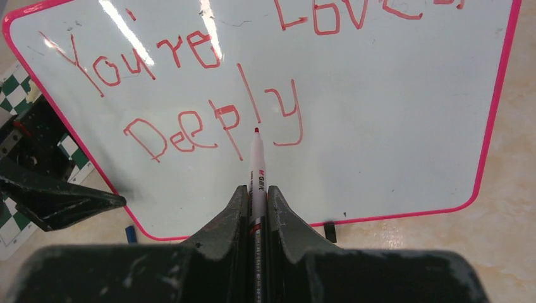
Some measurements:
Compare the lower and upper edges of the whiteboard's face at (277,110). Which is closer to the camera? the upper edge
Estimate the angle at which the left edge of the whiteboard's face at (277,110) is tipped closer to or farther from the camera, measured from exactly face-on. 3 degrees farther from the camera
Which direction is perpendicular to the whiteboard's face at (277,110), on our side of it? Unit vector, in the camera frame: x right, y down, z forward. x=-0.08, y=0.57, z=-0.82
